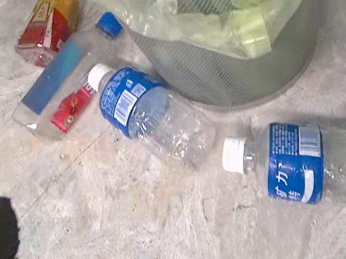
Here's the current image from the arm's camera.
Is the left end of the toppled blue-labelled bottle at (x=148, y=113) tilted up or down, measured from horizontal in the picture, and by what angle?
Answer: 35 degrees up.
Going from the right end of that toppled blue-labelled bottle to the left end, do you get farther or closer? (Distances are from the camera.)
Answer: Farther.
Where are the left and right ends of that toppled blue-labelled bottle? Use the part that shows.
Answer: (x=90, y=71) and (x=208, y=155)
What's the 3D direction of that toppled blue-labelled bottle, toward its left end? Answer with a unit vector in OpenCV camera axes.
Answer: (-0.77, -0.49, 0.40)
